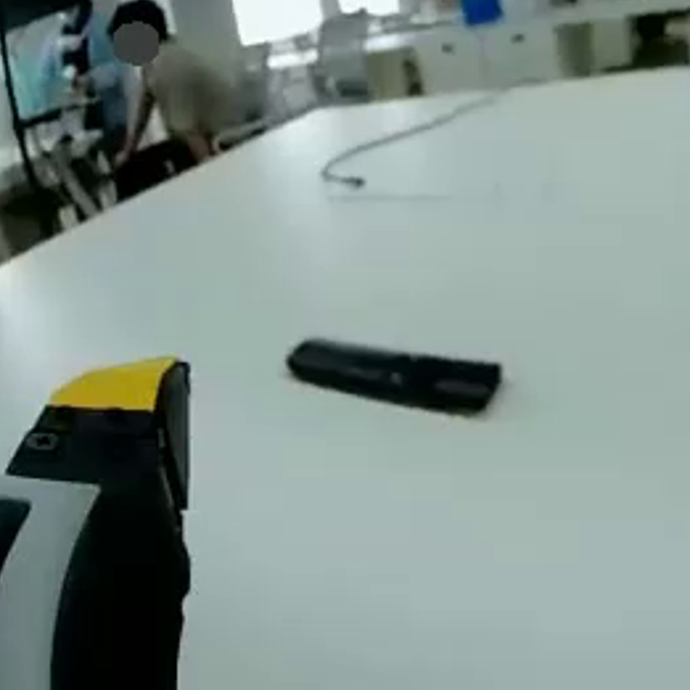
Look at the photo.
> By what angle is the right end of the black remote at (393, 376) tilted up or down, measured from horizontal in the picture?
10° down
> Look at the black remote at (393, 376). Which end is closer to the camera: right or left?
right
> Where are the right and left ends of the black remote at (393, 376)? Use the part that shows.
(499, 391) and (289, 354)
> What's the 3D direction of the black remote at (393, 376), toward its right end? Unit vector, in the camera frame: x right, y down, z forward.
(0.79, 0.14, -0.60)
